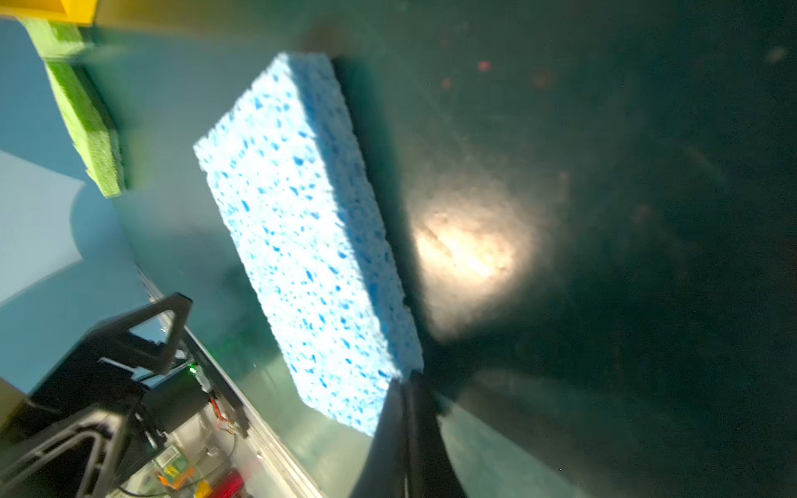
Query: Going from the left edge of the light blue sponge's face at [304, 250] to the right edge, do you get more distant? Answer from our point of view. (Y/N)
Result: N
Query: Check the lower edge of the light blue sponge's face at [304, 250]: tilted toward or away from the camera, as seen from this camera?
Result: Away from the camera.
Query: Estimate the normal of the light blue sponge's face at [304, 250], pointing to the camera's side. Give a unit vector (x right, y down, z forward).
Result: [-0.56, 0.38, -0.74]
